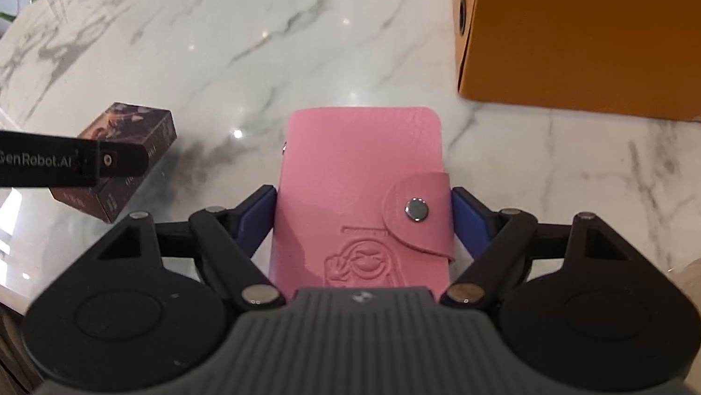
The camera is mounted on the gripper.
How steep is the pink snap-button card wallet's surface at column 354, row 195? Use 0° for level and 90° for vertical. 5°
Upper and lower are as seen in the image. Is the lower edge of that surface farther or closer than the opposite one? closer
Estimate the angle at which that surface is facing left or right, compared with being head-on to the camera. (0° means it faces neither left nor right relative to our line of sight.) 6° left
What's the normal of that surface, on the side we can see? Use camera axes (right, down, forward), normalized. [-0.12, -0.32, -0.94]
